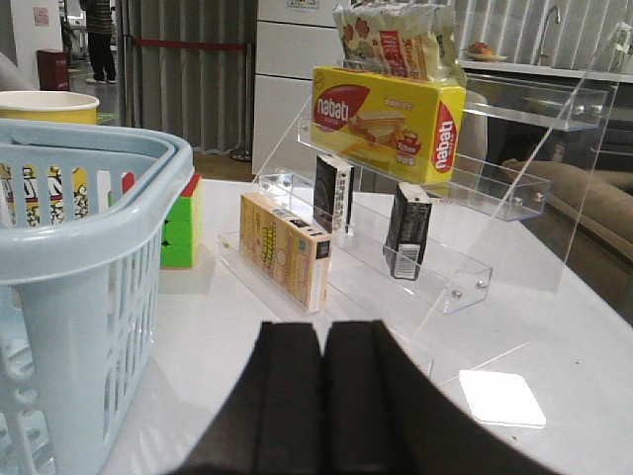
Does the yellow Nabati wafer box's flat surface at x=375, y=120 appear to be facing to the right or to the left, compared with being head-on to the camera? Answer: To the left.
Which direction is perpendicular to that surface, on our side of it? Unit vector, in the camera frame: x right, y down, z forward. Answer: (-0.81, 0.21, -0.55)
